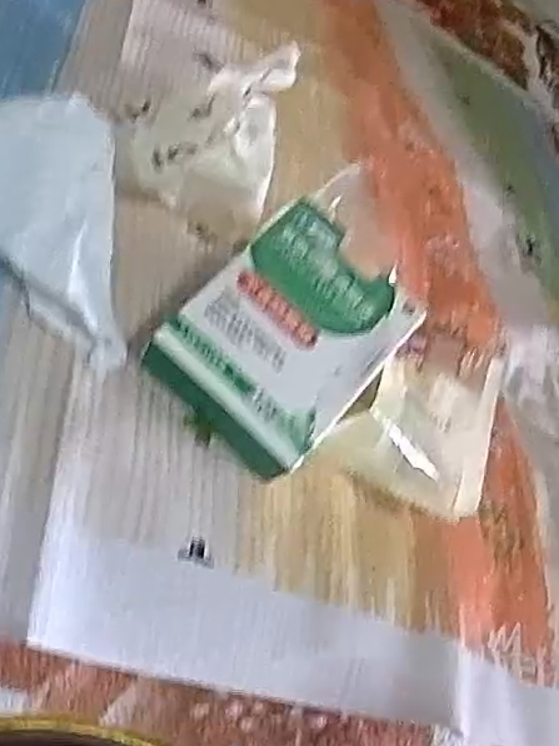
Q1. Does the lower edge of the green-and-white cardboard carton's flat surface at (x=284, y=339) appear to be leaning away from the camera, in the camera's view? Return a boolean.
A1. False

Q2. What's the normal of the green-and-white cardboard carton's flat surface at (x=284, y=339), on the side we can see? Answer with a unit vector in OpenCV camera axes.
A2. [0.36, -0.32, -0.88]

